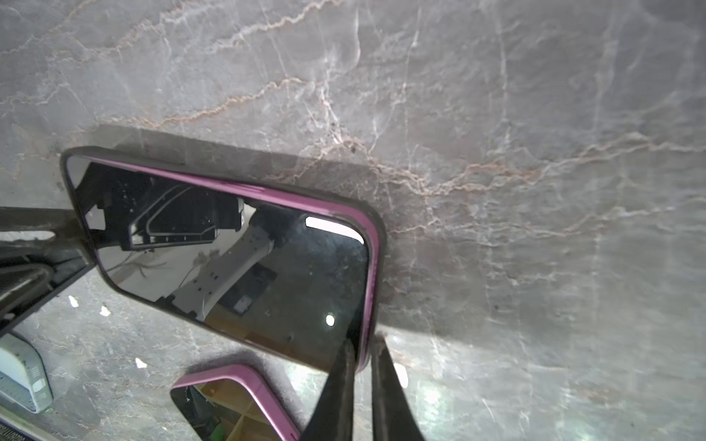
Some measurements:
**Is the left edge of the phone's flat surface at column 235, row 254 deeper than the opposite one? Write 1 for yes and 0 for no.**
1

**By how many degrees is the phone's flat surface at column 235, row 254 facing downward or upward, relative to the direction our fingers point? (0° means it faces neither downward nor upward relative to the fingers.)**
7° up

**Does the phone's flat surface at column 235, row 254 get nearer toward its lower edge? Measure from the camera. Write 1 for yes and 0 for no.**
0

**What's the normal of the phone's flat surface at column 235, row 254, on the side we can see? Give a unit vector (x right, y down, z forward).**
x=-0.29, y=0.35, z=-0.89

